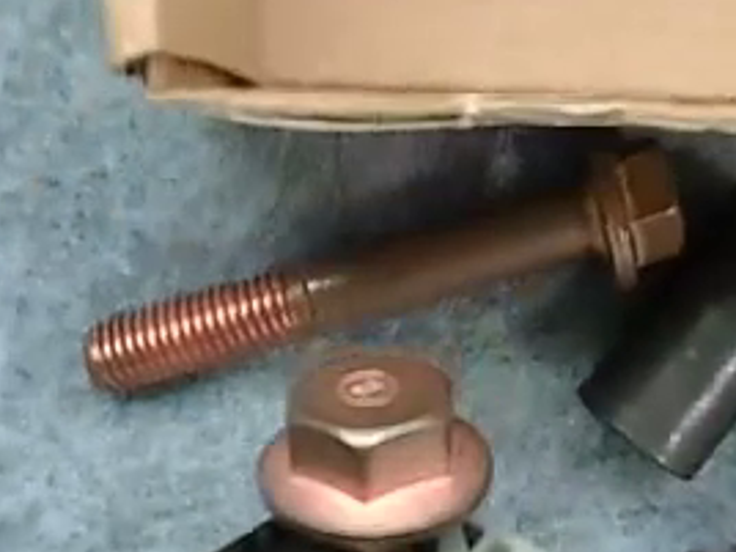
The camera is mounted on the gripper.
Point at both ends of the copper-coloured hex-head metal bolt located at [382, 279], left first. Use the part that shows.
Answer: [84, 360] and [679, 198]
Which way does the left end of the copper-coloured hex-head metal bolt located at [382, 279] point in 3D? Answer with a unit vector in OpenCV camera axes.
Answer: [-0.96, 0.26, 0.13]
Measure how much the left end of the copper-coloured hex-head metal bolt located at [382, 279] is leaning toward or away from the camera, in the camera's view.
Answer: away from the camera by 7°
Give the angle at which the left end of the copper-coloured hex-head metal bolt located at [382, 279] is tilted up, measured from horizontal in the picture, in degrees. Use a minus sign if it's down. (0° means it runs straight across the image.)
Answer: -15
